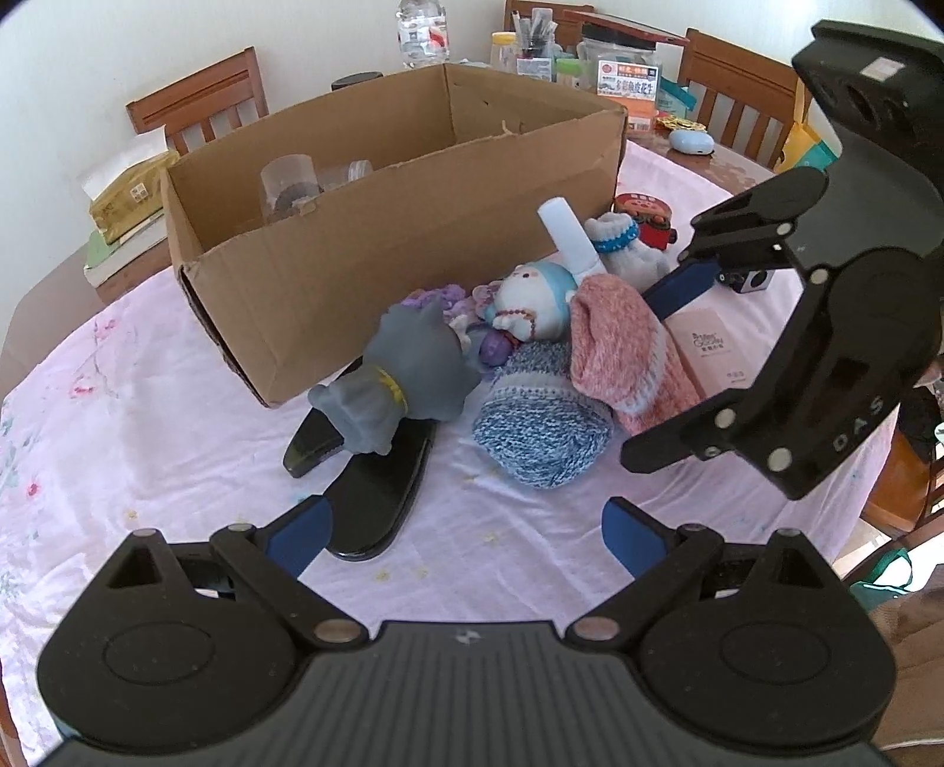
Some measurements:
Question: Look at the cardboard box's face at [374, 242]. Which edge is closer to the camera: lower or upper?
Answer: upper

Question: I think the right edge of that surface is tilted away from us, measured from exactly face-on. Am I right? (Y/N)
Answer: Y

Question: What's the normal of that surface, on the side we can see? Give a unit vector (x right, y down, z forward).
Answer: x=0.59, y=0.64, z=-0.49

